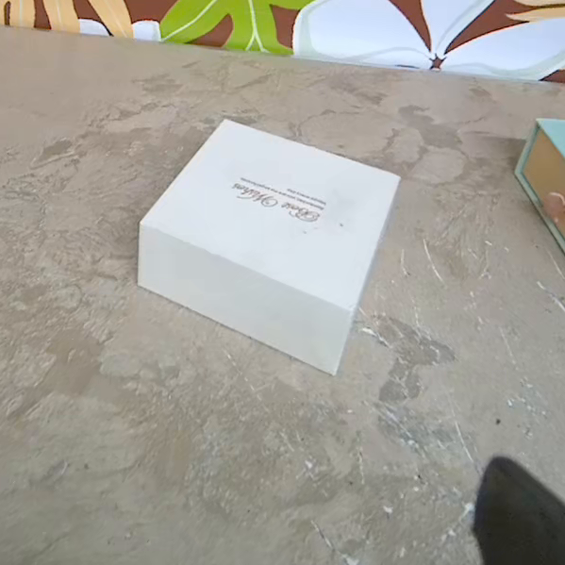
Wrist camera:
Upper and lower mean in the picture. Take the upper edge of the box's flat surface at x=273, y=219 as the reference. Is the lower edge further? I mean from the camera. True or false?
False.
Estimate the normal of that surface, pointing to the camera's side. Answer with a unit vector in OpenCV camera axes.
(0.15, -0.70, -0.70)
